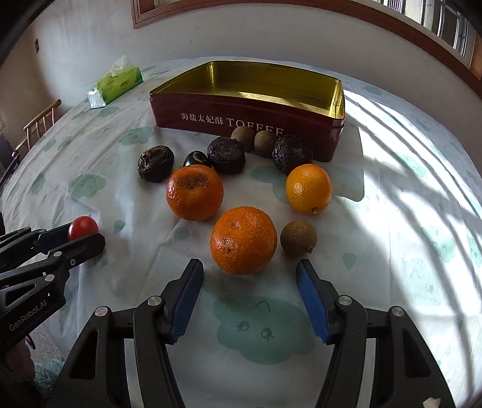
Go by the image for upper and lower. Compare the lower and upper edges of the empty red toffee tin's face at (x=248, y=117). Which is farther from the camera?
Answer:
the lower edge
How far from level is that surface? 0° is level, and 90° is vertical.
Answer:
88 degrees
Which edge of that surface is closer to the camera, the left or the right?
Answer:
the right edge
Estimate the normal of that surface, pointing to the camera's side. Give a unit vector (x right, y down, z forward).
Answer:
[-0.35, 0.75, -0.56]
